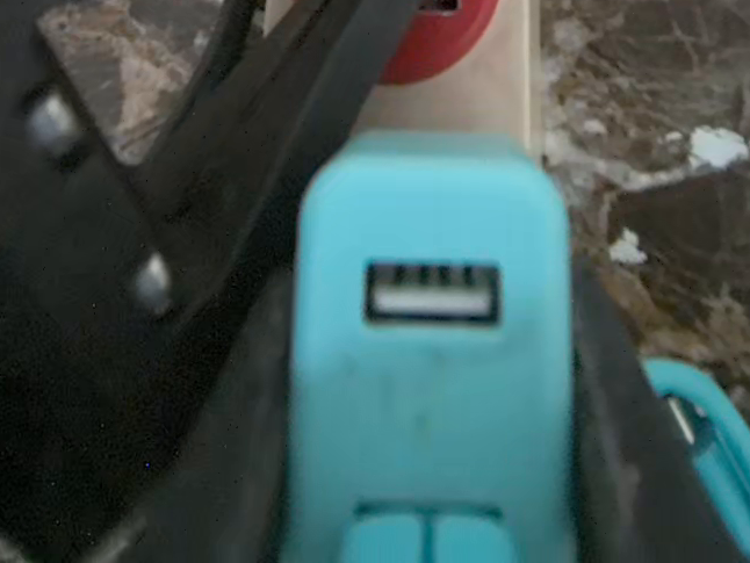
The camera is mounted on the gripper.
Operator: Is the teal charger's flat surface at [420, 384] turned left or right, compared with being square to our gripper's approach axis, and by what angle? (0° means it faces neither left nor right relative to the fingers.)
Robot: Left by 2°
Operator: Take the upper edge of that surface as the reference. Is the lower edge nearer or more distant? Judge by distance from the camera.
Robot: More distant
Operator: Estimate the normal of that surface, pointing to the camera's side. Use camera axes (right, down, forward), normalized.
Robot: (-0.10, 0.24, -0.96)
